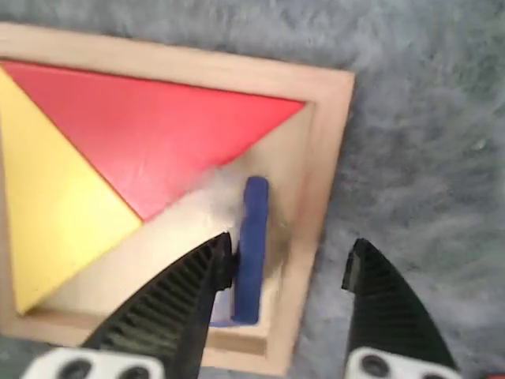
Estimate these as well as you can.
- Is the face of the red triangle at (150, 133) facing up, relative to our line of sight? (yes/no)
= no
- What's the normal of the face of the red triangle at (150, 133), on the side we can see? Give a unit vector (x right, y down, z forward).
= x=-0.06, y=0.29, z=-0.96
